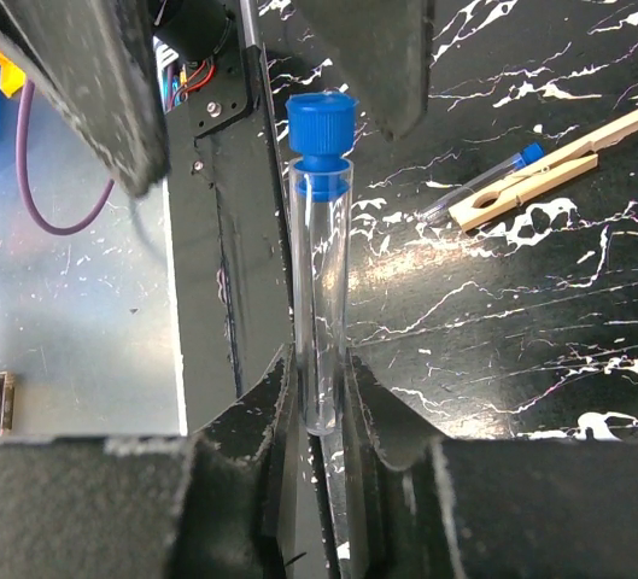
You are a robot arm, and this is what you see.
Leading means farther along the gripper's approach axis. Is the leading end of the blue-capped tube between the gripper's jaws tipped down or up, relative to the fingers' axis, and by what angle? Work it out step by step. Ends: upper [320, 93]; lower [319, 434]
Axis, lower to upper (right, down, forward): [0.00, -0.84, -0.55]
Fingers: [0.01, -0.76, 0.65]
Result: 74 degrees up
